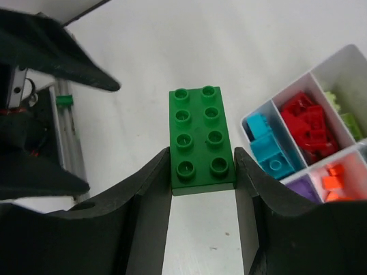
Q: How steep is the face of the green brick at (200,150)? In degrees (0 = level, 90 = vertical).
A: 27 deg.
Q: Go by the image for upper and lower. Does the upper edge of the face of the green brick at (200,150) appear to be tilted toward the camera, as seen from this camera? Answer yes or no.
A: No.
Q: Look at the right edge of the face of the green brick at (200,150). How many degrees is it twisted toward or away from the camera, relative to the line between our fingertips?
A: 0 deg.
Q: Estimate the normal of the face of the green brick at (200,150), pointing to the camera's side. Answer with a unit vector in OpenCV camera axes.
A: (-0.11, -0.59, -0.80)
